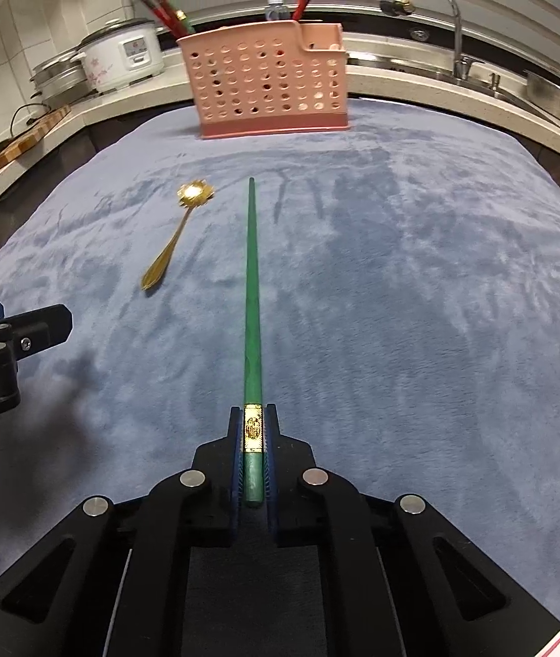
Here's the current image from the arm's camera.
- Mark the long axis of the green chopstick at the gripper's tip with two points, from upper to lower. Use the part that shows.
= x=251, y=177 and x=254, y=506
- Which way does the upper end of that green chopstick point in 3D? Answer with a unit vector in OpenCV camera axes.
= x=-0.06, y=-0.76, z=0.64
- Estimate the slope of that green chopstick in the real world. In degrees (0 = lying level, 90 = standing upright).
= 5 degrees
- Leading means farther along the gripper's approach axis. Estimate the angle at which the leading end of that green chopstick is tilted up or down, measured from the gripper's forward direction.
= 37 degrees up
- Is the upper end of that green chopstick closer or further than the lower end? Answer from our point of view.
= further
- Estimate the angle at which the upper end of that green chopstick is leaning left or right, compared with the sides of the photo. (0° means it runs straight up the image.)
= 0 degrees
